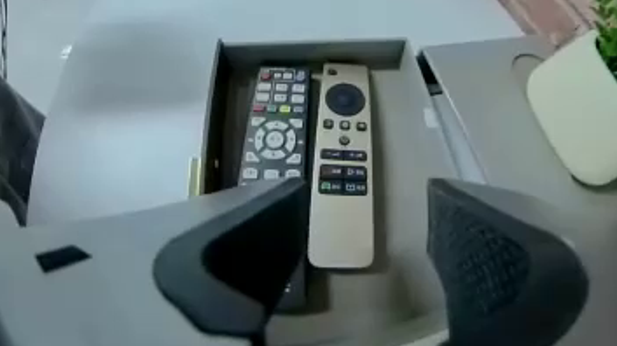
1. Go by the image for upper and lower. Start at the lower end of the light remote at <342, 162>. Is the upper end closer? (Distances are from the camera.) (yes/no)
no
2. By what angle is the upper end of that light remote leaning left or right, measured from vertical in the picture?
0 degrees
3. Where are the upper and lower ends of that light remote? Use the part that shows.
<343, 64> and <343, 268>
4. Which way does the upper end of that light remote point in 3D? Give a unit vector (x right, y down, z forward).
x=0.06, y=-0.96, z=0.26
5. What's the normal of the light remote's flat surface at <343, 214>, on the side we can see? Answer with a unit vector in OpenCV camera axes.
x=0.02, y=-0.20, z=-0.98
